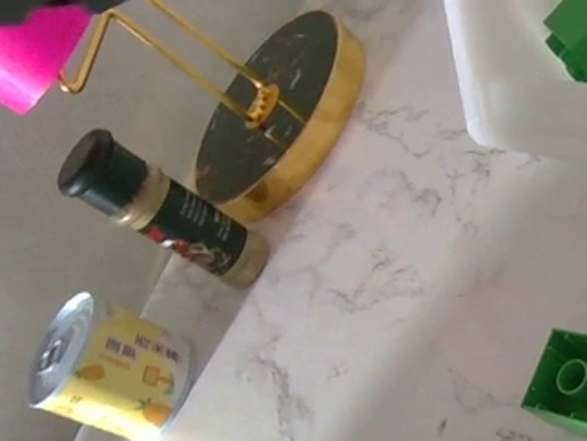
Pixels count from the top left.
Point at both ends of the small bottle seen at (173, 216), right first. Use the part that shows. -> (262, 271) and (71, 152)
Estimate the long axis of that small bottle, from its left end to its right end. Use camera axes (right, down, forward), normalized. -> (0.75, 0.53, 0.40)
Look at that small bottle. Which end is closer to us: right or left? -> Left
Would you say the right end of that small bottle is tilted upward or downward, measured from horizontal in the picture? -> Down
